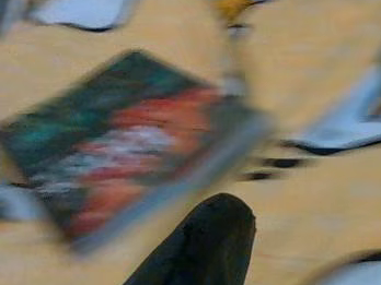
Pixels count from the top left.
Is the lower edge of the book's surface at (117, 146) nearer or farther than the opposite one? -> nearer
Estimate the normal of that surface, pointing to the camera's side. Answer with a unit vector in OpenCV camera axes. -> [-0.42, -0.73, -0.54]
